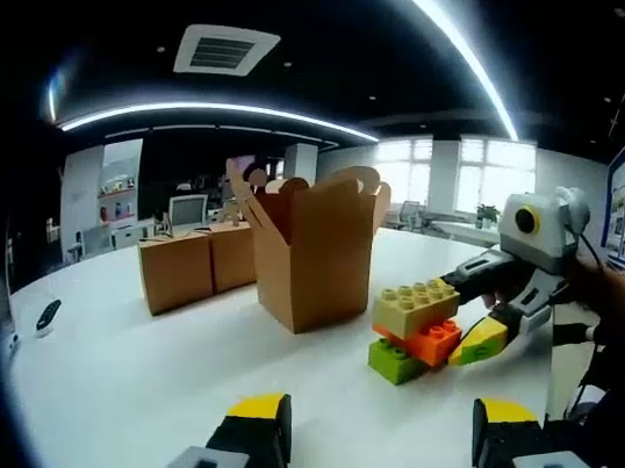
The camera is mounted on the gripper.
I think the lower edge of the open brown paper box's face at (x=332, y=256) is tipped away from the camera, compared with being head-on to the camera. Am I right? Yep
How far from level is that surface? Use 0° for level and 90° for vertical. 87°
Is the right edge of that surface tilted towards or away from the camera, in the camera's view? Away
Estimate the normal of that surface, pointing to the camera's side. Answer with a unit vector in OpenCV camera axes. x=0.50, y=0.17, z=-0.85
